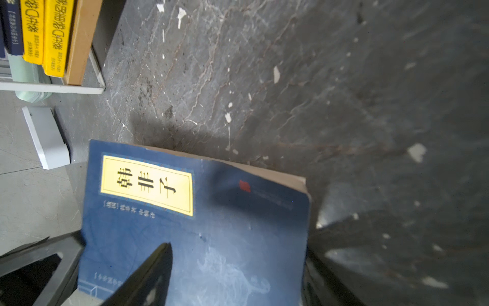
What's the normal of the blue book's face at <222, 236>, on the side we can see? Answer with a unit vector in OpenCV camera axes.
(-0.42, 0.12, -0.90)

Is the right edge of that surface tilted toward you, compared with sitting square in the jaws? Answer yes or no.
yes

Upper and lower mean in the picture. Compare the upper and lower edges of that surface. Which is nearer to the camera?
upper

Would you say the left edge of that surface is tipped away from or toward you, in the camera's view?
away

